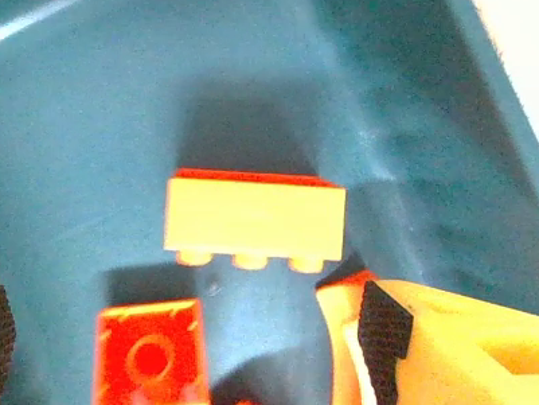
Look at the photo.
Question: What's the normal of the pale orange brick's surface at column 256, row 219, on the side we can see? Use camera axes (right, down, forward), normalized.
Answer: x=0.13, y=0.10, z=-0.99

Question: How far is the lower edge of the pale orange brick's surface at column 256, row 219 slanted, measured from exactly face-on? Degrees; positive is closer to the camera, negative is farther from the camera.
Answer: -8

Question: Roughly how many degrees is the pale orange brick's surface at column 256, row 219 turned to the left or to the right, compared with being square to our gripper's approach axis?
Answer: 2° left

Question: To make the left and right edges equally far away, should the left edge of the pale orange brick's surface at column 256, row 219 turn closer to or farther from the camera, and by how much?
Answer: turn it 6° farther from the camera

